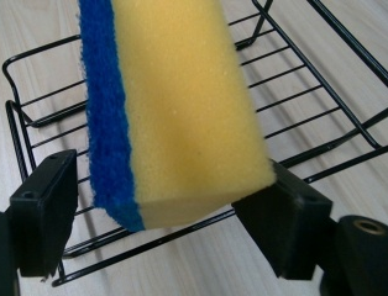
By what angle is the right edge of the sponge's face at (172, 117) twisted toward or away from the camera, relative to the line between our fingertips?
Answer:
5 degrees toward the camera
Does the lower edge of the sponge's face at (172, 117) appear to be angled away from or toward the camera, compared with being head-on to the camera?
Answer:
Toward the camera
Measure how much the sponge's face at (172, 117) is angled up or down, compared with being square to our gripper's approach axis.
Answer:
37 degrees up
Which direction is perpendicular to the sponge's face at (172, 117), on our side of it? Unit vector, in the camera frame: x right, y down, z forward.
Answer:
x=0.15, y=-0.33, z=-0.93
